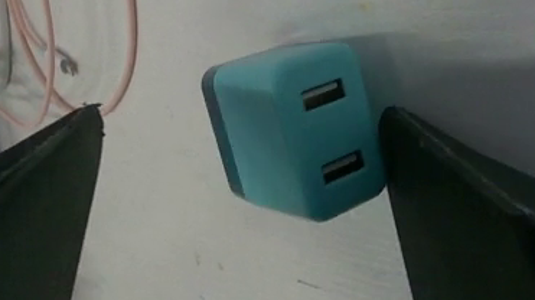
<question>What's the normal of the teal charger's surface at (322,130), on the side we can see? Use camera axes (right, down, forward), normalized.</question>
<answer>(0.31, 0.09, -0.95)</answer>
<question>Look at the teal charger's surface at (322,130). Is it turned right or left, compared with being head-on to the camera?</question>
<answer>Right.</answer>
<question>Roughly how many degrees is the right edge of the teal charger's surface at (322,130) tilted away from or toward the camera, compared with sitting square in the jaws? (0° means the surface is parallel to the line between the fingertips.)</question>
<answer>Away by 16°.</answer>
